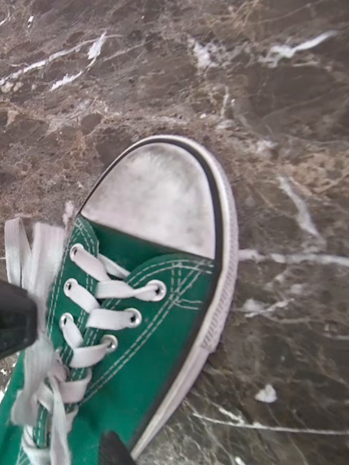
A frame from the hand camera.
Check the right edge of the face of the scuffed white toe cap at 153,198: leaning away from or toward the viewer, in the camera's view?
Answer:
toward the viewer
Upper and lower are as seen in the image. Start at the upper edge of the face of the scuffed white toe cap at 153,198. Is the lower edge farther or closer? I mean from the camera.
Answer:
closer
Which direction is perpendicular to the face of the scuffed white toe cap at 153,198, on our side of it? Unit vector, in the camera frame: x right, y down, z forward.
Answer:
(-0.09, -0.28, -0.96)
